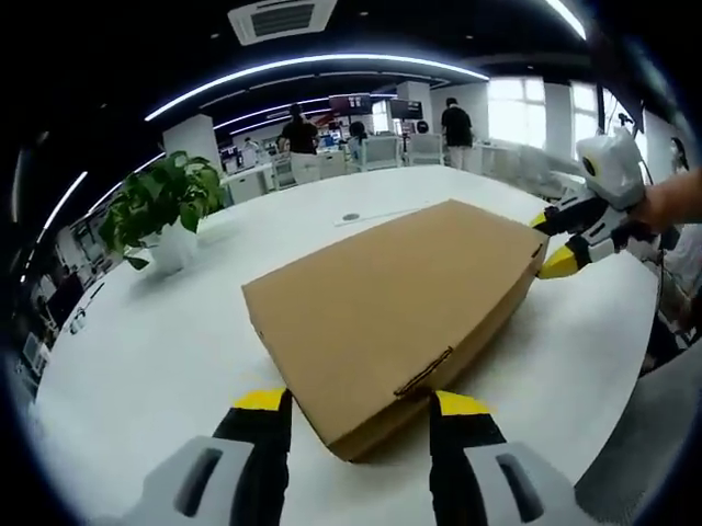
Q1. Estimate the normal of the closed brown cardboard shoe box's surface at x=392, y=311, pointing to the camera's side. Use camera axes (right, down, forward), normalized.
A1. (-0.13, -0.83, -0.54)

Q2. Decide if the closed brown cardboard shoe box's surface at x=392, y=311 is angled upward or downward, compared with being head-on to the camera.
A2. Upward.

